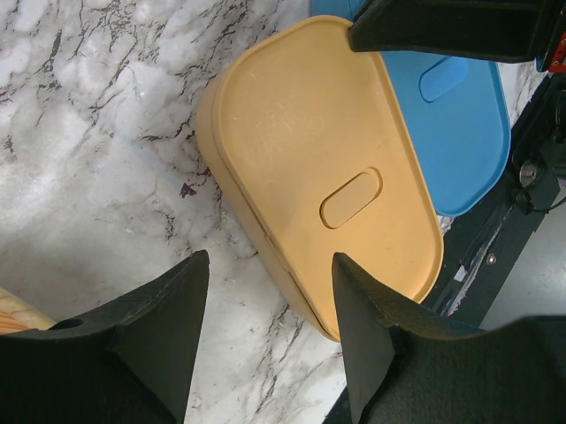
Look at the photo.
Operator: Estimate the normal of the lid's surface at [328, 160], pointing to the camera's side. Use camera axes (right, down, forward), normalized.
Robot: x=0.42, y=0.19, z=-0.88
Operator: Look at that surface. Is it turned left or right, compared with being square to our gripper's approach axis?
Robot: Right
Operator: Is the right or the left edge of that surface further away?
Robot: Right
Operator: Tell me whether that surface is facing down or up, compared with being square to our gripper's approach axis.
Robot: Up
